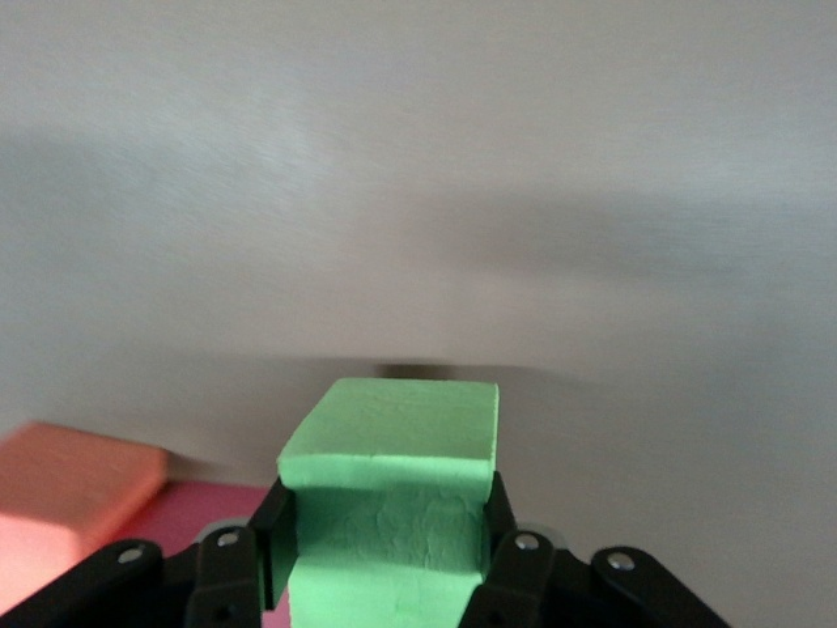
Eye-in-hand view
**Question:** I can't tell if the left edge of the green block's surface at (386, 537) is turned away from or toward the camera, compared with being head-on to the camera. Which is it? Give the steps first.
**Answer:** Normal (right, down, forward): (-0.10, 0.19, -0.98)
Result: away from the camera

